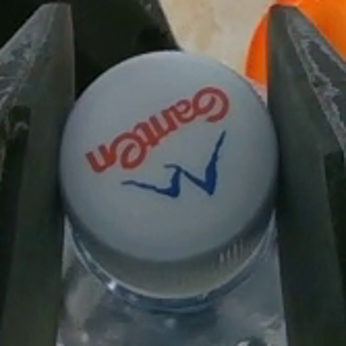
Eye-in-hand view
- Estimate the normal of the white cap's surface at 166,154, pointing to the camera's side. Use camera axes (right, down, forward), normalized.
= x=0.05, y=-0.27, z=-0.96
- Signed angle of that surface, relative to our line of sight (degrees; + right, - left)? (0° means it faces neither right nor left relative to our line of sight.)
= 3
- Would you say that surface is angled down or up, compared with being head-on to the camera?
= Up.
